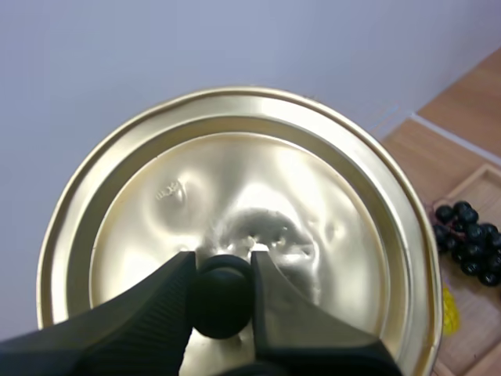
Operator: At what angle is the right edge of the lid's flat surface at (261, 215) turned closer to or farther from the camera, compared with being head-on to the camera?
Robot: Closer by 4°
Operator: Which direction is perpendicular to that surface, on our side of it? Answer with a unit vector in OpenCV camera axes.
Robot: [-0.11, -0.08, -0.99]
